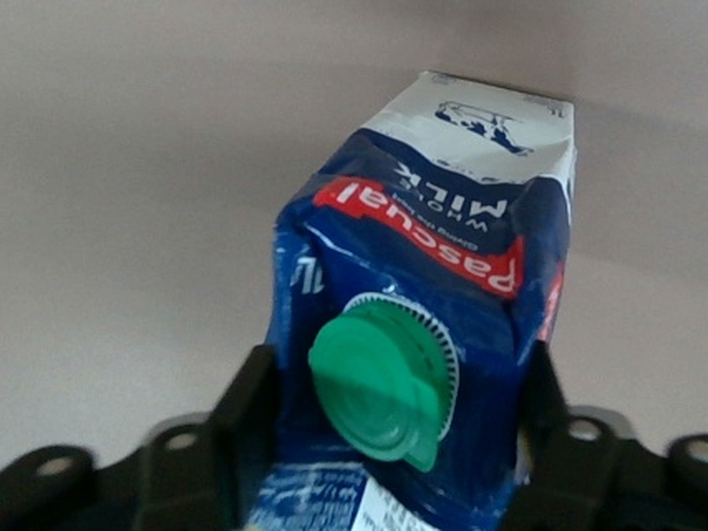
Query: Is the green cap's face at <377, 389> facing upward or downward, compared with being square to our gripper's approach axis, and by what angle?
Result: down by 2 degrees
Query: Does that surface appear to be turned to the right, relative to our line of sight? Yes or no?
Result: no
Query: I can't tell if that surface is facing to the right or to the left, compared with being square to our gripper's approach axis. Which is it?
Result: left
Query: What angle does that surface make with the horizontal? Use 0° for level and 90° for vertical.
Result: 16 degrees
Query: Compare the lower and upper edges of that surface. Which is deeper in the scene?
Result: lower
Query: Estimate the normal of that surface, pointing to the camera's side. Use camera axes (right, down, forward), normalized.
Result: x=-0.53, y=0.31, z=-0.79
